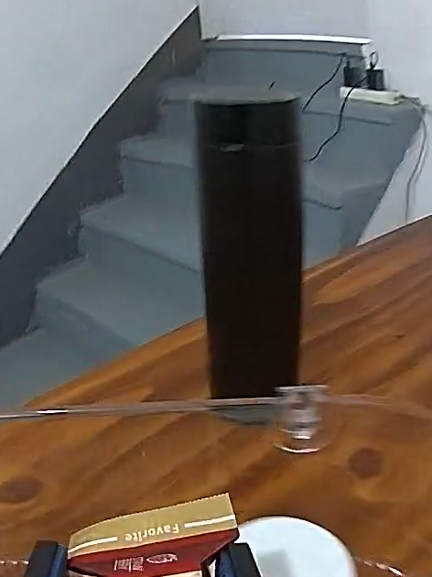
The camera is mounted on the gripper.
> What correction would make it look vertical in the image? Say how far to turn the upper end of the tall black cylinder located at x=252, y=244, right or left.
0°
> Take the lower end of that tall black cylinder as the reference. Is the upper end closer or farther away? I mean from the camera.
Closer
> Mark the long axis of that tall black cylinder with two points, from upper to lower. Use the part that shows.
x=250, y=90 and x=248, y=399
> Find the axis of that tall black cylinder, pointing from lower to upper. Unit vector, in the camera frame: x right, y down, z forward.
x=-0.01, y=-0.90, z=-0.44
